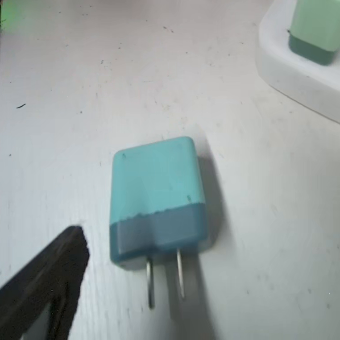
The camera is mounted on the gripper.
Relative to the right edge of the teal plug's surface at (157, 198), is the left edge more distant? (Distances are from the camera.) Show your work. Normal (right, down, forward): [-0.17, -0.37, -0.91]
Result: yep
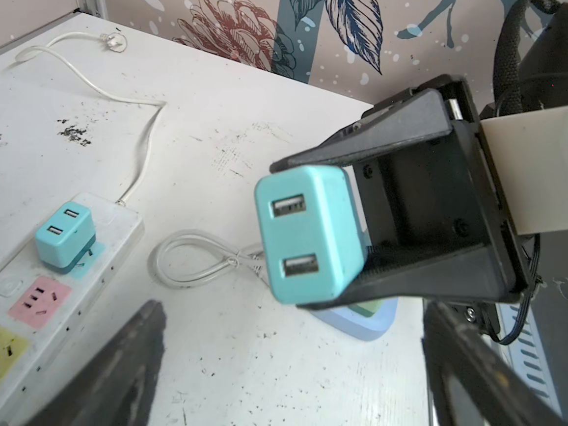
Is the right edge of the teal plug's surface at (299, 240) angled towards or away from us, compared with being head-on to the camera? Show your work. Normal (right, down, forward): [-0.34, 0.16, -0.93]
Result: towards us
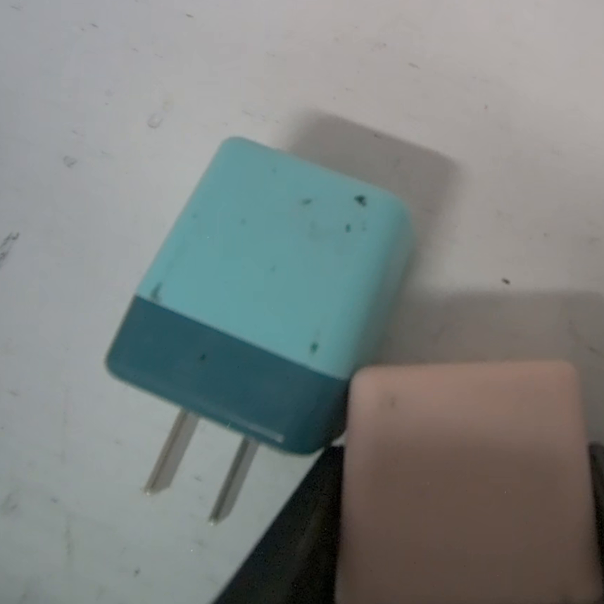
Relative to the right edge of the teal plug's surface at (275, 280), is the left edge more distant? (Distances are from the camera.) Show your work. Normal (right, down, forward): [-0.33, -0.13, -0.93]
Result: yep
